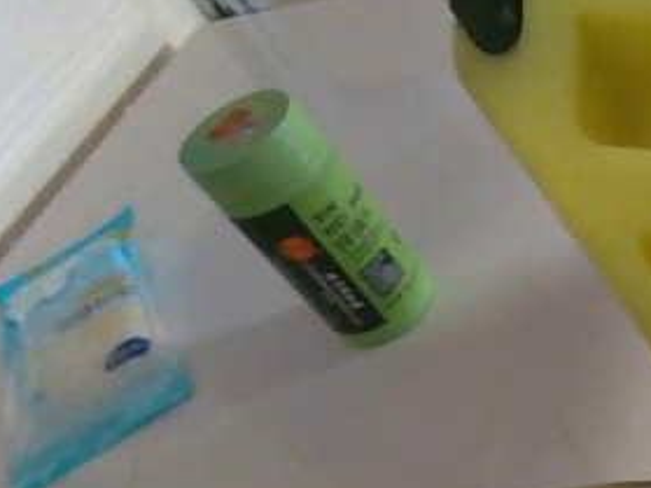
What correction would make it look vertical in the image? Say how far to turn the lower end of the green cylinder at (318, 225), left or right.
Turn it 39 deg left.
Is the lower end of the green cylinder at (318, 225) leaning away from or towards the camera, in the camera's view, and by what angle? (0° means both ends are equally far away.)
28 deg away from the camera.
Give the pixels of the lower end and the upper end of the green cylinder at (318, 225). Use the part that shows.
(404, 331) and (222, 108)
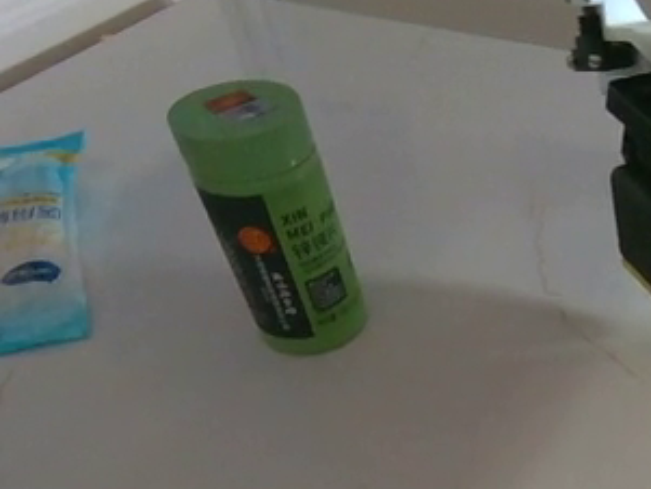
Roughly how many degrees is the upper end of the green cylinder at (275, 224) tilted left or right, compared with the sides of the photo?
20 deg left.
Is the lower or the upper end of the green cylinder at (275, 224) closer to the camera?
The upper end.
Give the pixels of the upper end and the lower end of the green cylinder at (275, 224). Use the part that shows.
(224, 82) and (321, 352)
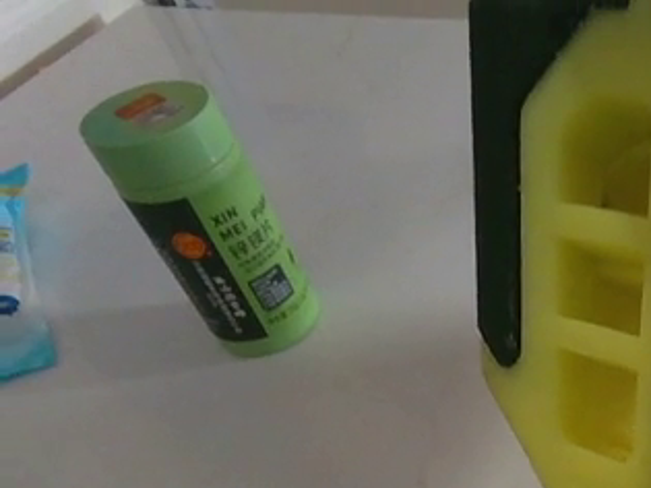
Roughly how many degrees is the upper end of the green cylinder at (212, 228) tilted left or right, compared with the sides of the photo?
30 deg left.
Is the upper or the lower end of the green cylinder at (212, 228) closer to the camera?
The upper end.
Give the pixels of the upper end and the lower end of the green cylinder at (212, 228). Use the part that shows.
(132, 88) and (280, 350)
